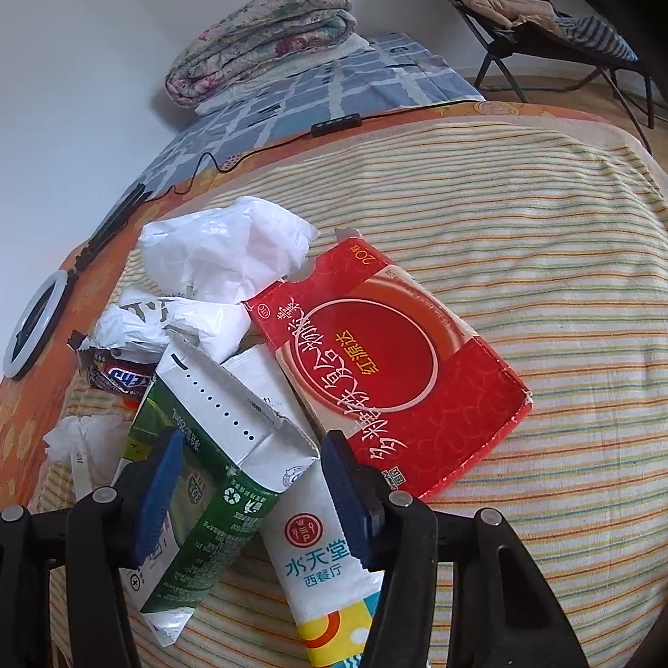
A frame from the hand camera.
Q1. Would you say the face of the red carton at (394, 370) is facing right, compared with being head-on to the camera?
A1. nope

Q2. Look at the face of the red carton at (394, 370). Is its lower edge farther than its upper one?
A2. nope

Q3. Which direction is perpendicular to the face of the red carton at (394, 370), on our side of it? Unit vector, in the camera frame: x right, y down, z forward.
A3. (-0.30, -0.49, -0.82)

